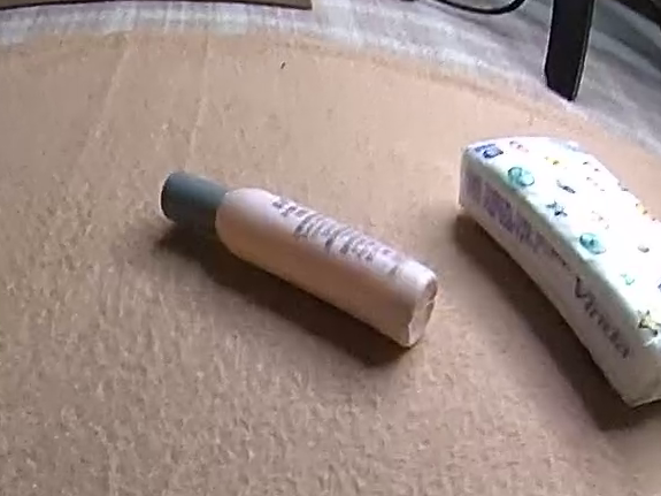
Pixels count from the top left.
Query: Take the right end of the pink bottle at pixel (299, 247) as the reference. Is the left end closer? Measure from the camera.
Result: no
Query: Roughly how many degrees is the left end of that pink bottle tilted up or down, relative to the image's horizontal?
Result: up by 27°
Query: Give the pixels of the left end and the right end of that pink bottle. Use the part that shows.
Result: (162, 186) and (429, 324)
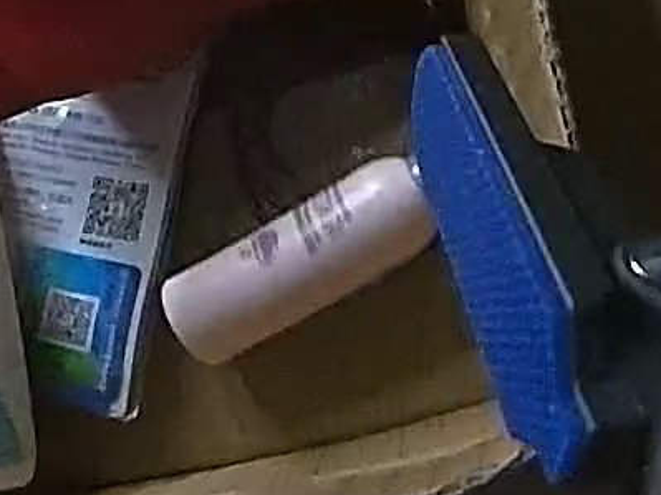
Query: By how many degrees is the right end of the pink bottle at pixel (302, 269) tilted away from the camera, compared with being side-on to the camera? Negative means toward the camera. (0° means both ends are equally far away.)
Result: -7
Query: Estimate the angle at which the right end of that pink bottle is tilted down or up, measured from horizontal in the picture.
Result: up by 26°
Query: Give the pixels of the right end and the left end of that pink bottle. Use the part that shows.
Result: (430, 201) and (170, 330)
